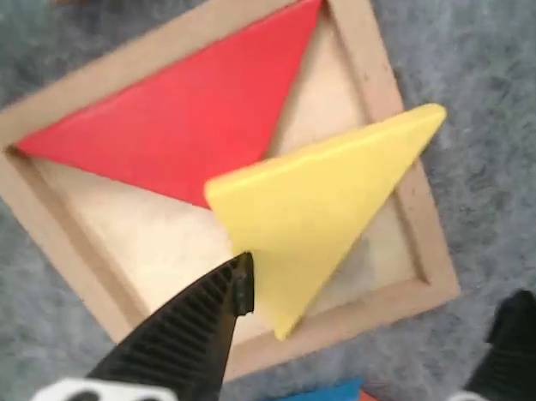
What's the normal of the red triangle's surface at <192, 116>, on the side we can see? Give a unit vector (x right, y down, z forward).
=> [0.05, 0.42, -0.91]
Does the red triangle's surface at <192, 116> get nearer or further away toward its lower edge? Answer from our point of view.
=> further away
